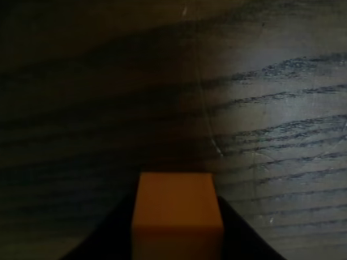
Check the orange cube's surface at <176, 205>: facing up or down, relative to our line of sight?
up
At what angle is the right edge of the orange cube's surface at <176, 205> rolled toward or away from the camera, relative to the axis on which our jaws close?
2 deg away
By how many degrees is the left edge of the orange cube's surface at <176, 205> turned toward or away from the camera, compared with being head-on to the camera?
3 deg toward
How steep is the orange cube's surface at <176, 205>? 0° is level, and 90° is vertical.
84 deg
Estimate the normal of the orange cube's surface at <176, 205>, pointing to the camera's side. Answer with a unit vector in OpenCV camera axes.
[0.02, -0.87, -0.50]
